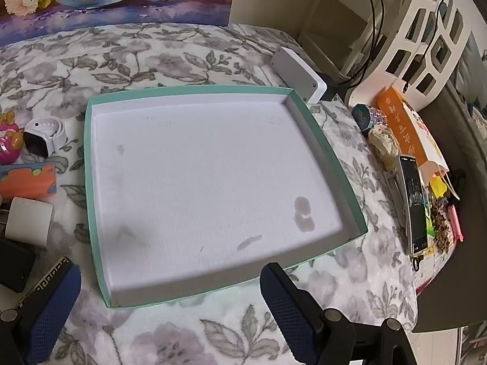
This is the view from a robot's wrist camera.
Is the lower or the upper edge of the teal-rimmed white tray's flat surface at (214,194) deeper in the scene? upper
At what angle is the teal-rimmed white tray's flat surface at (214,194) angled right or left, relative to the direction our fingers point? 5 degrees right
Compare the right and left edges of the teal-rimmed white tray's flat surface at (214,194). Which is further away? right
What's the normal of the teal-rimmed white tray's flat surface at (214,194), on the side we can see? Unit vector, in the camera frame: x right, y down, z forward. [0.34, -0.47, -0.81]
